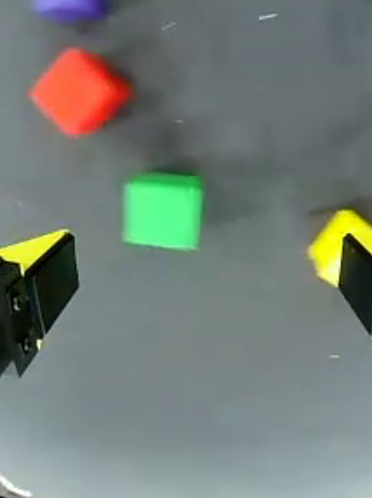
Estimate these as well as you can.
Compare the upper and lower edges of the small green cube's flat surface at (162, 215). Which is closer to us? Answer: the upper edge
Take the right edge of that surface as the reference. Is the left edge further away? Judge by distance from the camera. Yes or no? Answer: yes
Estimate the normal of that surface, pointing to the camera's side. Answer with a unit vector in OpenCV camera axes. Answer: (-0.15, 0.35, -0.93)
